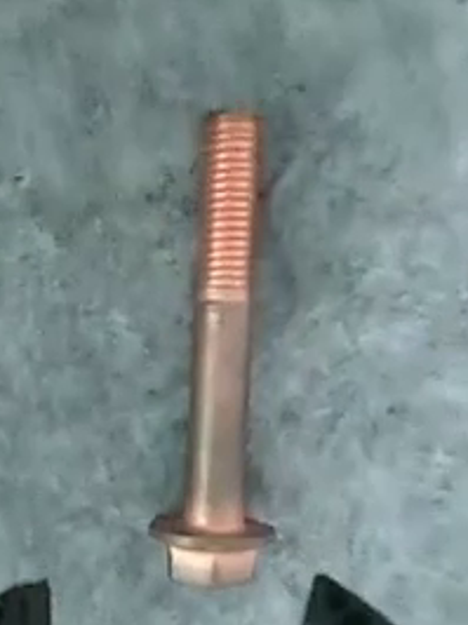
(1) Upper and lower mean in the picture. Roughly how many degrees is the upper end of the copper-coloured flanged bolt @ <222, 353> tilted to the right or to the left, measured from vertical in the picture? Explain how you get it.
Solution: Ends: upper <234, 111>; lower <211, 585>
Result: 3° right.
